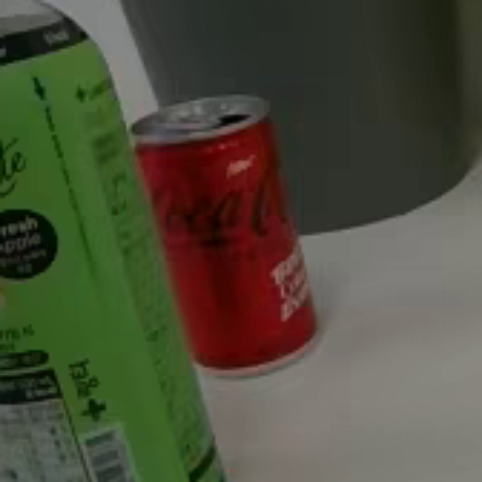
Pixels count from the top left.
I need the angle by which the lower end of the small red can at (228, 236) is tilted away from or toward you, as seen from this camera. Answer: away from me by 21 degrees
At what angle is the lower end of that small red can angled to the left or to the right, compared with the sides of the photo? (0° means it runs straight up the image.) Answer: to the right by 14 degrees
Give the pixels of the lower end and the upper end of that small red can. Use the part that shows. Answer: (262, 370) and (195, 100)
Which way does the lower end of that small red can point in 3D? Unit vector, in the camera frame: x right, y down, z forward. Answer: [0.21, 0.91, 0.36]
